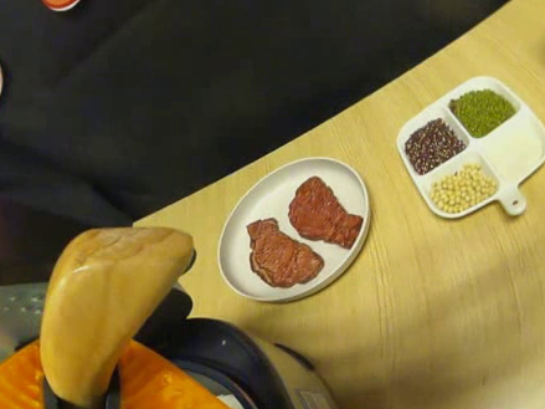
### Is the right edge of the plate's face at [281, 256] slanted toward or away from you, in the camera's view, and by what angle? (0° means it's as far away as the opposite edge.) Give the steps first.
Normal (right, down, forward): [-0.53, -0.49, -0.69]
Result: toward me by 33 degrees

